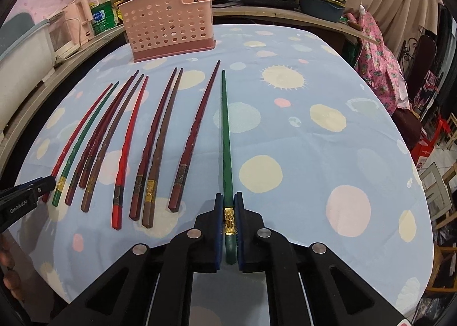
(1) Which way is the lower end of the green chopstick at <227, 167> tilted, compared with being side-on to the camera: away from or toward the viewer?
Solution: toward
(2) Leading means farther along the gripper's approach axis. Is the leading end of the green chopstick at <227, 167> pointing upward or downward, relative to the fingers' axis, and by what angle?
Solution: 37° up
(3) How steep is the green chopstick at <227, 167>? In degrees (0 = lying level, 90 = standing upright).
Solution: 3°
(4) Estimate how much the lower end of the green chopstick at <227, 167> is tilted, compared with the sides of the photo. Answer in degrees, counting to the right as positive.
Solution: 2
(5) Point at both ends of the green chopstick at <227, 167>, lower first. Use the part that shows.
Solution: <231, 264> and <223, 70>
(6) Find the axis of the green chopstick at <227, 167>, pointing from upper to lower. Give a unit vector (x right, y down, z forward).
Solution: (0.04, 0.81, -0.58)
